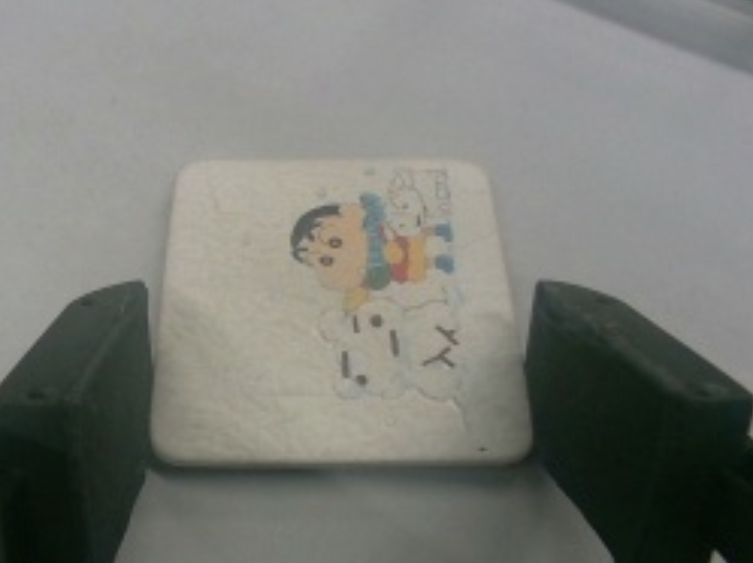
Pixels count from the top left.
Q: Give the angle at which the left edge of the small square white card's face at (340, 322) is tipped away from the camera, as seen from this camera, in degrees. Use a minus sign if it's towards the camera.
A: -4
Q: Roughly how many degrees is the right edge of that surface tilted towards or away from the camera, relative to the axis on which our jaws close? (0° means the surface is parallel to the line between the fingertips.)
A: Towards the camera by 1 deg.
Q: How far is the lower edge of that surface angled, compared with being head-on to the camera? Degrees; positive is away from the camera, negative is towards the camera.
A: -27
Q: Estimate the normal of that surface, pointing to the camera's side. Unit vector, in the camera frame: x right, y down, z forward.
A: x=0.11, y=-0.50, z=-0.86
